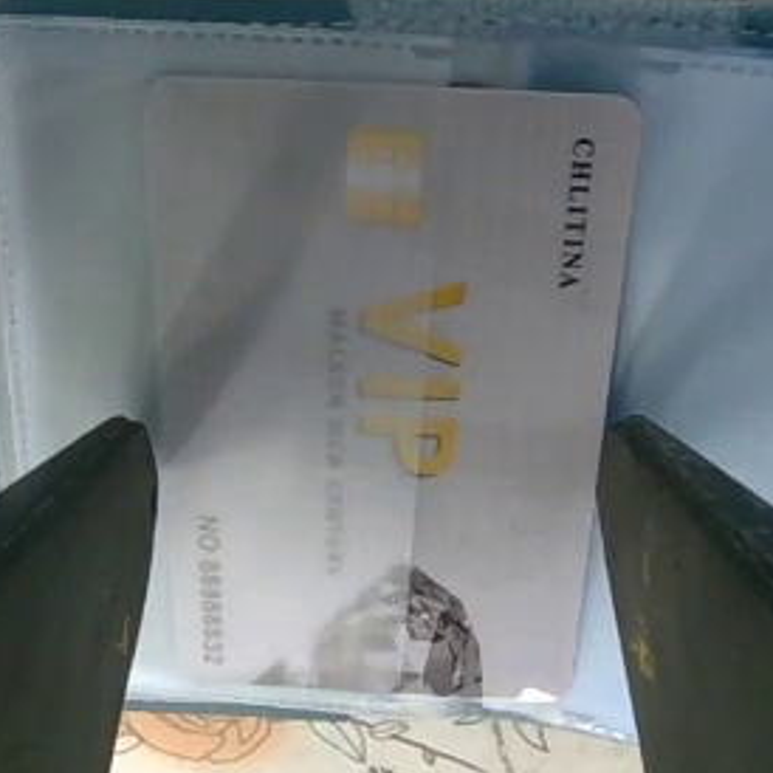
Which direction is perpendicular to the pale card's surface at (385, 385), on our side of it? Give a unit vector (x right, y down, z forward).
(-0.06, 0.47, -0.88)
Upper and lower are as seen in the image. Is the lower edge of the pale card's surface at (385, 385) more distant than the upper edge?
yes
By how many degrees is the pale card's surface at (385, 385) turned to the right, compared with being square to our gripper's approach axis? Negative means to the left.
-4
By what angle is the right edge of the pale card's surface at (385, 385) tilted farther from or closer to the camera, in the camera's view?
4 degrees closer to the camera
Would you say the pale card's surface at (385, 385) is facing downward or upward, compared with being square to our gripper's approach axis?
upward
